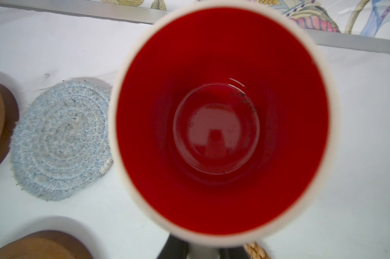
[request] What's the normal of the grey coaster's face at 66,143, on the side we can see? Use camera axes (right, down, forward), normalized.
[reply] (-0.07, -0.17, -0.98)
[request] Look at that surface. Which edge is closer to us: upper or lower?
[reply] the lower edge
